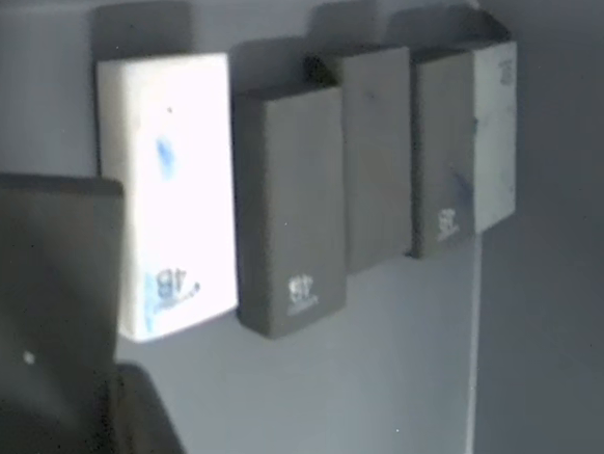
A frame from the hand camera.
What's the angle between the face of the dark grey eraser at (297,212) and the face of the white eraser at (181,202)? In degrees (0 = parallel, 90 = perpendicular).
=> 2 degrees
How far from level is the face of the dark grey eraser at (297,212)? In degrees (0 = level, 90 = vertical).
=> 1 degree
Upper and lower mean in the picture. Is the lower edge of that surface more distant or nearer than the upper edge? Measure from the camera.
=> more distant
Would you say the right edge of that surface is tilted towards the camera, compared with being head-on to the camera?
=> nope
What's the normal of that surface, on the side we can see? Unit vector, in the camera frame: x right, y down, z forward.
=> (0.79, 0.23, -0.57)
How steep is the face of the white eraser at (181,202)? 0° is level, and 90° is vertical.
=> 1 degree
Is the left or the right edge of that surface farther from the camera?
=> right
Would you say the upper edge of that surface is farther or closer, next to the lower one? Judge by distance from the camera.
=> closer
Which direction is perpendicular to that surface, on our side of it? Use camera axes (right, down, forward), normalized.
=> (0.80, 0.21, -0.56)
